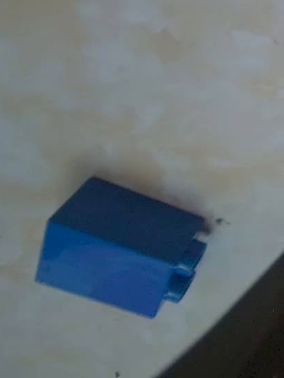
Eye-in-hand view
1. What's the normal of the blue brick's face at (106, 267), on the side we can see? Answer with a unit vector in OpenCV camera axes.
(-0.50, 0.69, -0.52)
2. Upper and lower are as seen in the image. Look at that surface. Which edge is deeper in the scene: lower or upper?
lower
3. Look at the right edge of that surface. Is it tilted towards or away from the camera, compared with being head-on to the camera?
towards
